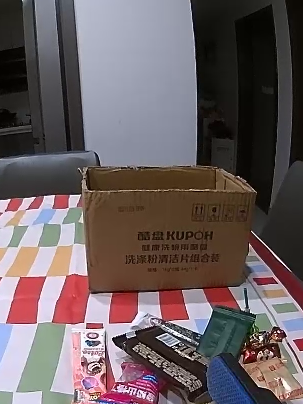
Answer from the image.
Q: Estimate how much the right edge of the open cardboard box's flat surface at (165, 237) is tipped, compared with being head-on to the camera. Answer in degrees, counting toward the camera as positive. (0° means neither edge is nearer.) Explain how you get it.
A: Normal (right, down, forward): x=0.15, y=0.33, z=-0.93
Result: -12
